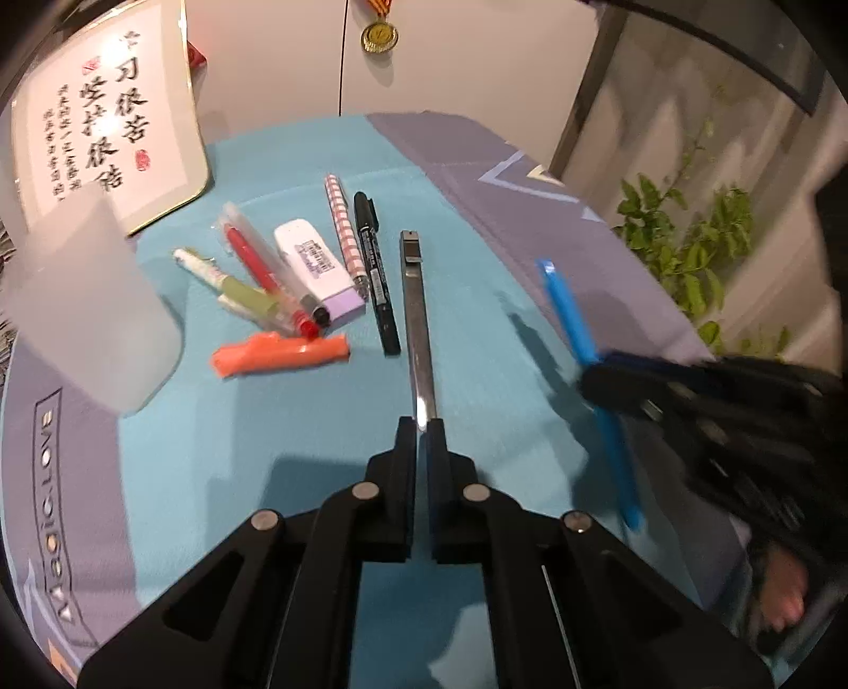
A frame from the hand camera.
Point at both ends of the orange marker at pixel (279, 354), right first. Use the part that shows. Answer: (349, 349) and (210, 359)
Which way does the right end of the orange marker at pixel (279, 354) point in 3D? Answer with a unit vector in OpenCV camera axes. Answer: x=0.97, y=-0.07, z=0.24
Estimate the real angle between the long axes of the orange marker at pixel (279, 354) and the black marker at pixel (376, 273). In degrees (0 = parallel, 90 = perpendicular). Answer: 87°
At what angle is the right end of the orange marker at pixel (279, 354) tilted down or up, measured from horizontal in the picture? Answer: up by 4°
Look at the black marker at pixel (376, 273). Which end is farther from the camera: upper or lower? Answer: upper
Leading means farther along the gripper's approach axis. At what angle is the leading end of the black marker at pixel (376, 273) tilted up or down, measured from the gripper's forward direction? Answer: up by 45°
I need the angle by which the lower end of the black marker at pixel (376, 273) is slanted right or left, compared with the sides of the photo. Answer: right by 11°
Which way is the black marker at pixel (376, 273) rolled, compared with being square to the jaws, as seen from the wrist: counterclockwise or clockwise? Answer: counterclockwise
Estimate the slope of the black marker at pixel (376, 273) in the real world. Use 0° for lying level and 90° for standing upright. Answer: 2°
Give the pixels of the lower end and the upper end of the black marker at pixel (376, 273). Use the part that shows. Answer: (393, 356) and (360, 191)
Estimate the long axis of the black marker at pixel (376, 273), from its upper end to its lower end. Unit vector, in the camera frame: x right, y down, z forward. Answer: x=0.23, y=0.84, z=-0.48
